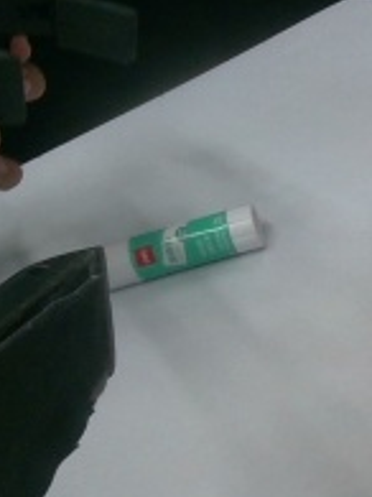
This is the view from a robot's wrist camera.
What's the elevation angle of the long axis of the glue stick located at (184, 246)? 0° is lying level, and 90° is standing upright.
1°
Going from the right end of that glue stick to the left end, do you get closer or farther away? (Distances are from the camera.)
farther away
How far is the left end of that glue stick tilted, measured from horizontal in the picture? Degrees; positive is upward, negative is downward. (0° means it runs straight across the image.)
-16
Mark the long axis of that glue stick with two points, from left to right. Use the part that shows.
(104, 268) and (259, 225)
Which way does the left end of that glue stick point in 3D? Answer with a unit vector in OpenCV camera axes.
x=-0.93, y=0.27, z=0.25
